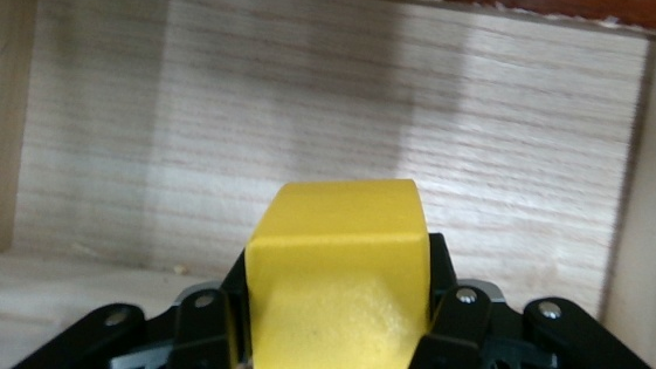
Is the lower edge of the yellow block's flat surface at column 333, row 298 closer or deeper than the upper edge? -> deeper
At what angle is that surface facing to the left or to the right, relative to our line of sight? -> to the left by 4°
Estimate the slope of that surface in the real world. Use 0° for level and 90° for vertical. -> 1°
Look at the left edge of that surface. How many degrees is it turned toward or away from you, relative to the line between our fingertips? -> toward me by 1°
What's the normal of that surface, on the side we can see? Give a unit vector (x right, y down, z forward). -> x=-0.08, y=0.23, z=-0.97
